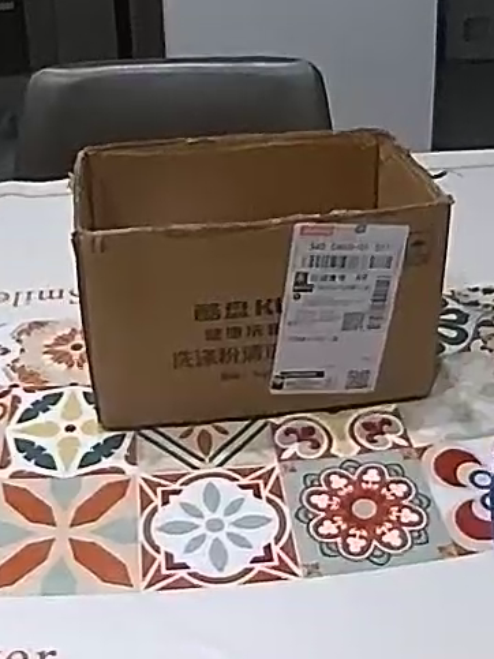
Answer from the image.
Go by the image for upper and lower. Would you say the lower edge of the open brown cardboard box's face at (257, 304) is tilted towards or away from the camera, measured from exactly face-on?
Away
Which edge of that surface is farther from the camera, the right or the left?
Right
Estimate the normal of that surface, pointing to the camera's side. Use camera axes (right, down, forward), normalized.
(0.15, 0.56, -0.82)
